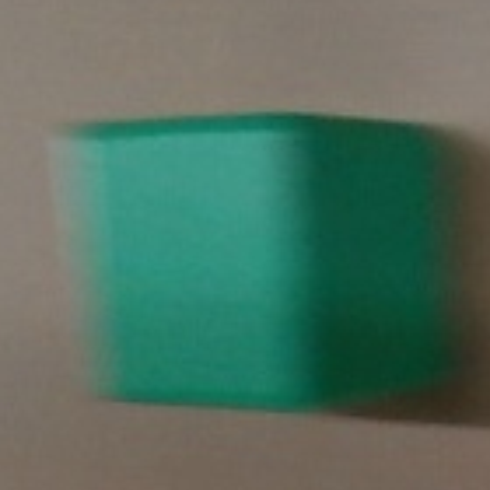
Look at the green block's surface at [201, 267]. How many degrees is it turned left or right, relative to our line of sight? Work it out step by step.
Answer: Normal (right, down, forward): x=-0.56, y=0.04, z=-0.83
Result: left by 36°
